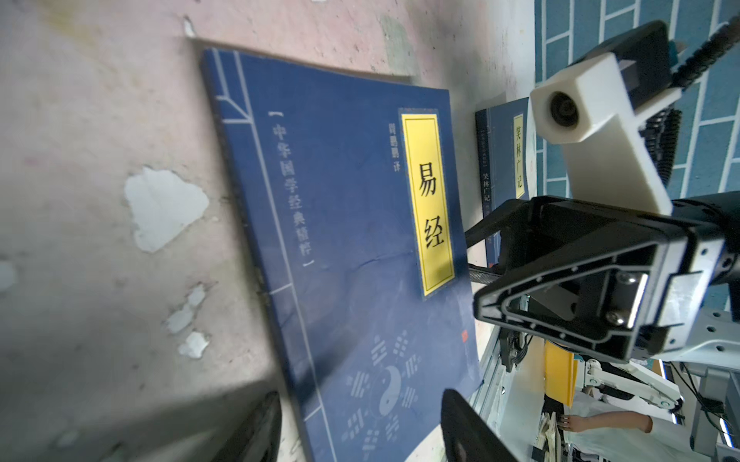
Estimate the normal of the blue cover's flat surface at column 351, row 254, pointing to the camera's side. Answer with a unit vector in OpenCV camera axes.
(0.68, -0.01, -0.74)

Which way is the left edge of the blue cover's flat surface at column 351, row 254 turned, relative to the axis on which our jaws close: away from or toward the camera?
toward the camera

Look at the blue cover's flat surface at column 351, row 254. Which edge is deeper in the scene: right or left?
the right edge

